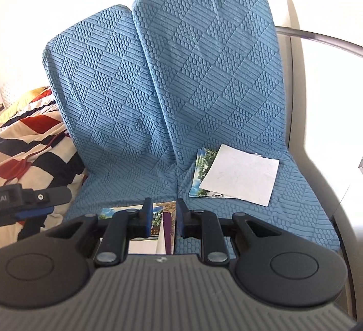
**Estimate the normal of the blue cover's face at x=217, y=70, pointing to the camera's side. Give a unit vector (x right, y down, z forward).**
[-0.02, 0.56, -0.83]

